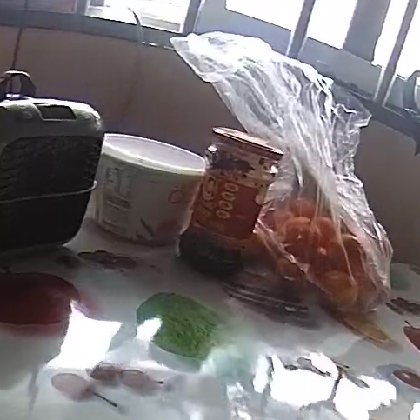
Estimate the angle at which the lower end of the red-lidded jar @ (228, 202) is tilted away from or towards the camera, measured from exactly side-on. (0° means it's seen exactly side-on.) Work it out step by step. Ends: lower (204, 270); upper (252, 135)
Axis, upper to lower (right, down, forward): (-0.32, 0.91, 0.28)
Result: 15° away
